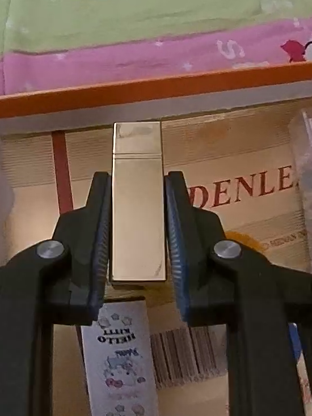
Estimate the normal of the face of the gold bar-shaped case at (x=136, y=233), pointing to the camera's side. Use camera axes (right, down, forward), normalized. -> [0.14, -0.19, -0.97]
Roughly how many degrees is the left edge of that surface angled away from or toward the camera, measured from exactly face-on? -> Toward by 5 degrees
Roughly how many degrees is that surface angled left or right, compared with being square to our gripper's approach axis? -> Right by 7 degrees
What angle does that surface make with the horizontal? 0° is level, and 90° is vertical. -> 5 degrees
